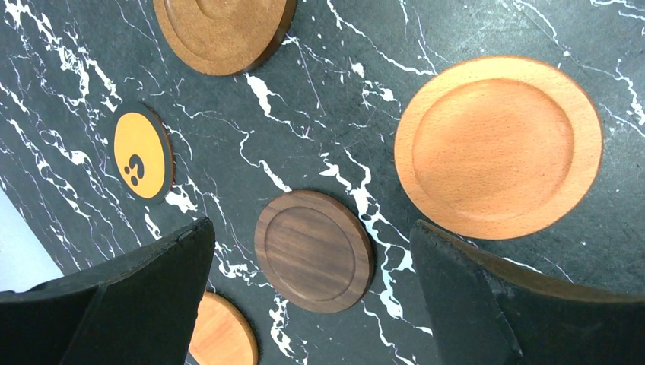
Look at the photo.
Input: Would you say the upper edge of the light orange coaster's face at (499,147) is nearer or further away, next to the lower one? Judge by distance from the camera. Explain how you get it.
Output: Normal (right, down, forward): (-0.44, 0.24, -0.87)
Result: nearer
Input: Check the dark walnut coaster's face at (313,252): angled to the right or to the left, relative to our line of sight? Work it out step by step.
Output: Normal (right, down, forward): (-0.43, 0.25, -0.87)
Result: left
